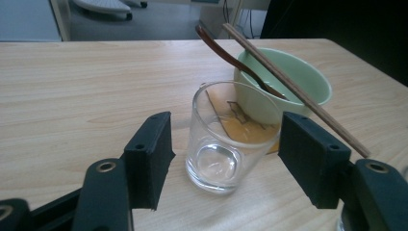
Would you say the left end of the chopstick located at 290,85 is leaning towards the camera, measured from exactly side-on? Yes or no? No.
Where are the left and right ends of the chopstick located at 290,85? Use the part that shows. 223,24 and 368,156
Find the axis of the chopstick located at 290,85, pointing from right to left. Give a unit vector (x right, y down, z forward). [-0.44, -0.70, 0.56]
